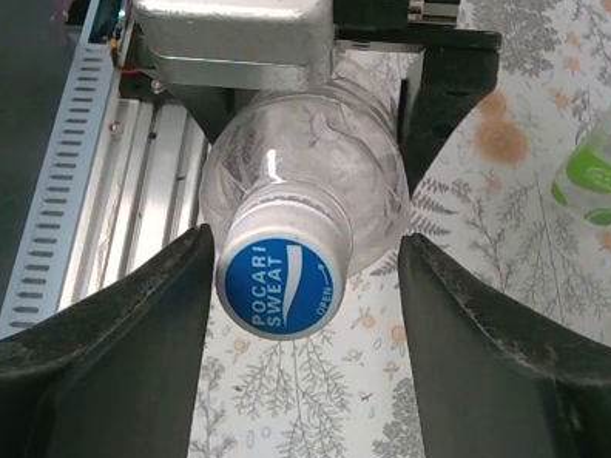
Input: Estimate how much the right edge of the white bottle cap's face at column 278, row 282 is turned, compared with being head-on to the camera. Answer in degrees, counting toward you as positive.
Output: 6
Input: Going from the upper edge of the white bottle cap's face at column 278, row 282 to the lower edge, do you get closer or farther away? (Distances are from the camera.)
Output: farther away
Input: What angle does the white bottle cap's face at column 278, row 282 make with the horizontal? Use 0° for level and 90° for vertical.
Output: 46 degrees
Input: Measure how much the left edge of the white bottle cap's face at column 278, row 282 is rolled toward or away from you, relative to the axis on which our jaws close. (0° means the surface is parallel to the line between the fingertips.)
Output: away by 3 degrees
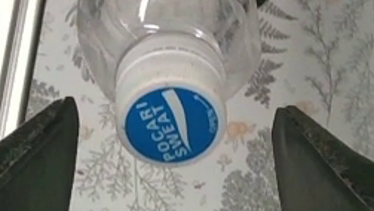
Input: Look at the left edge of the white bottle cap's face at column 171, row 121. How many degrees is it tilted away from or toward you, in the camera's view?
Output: toward by 1 degree
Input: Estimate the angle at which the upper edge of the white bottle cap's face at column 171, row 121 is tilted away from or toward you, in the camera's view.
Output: toward by 38 degrees
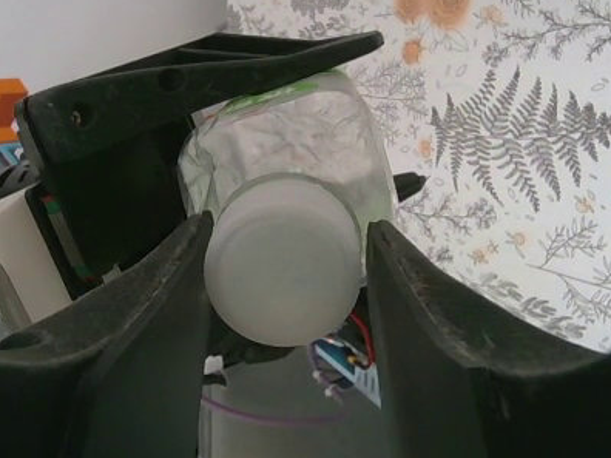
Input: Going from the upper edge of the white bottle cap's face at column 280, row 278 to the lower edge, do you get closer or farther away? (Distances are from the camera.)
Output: farther away
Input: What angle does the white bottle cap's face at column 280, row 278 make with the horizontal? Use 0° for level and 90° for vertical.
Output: 60 degrees
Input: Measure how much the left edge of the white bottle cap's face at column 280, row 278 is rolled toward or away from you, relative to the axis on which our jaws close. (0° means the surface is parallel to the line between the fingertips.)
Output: toward by 4 degrees
